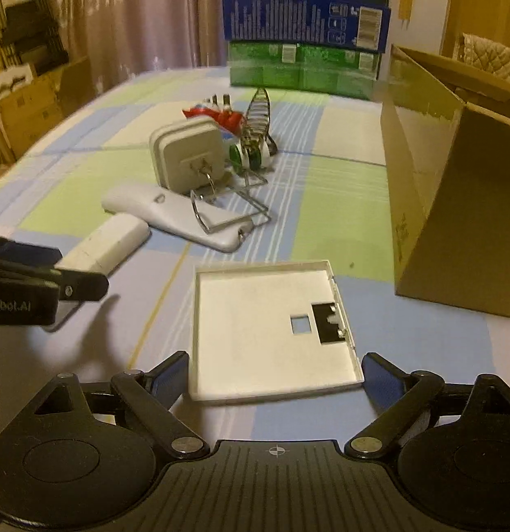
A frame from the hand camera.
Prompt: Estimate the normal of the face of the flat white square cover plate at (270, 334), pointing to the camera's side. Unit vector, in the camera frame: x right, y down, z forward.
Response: (-0.03, -0.67, -0.74)

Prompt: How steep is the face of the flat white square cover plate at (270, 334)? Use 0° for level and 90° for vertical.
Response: 1°

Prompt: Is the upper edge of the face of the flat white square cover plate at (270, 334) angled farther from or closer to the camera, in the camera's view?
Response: farther

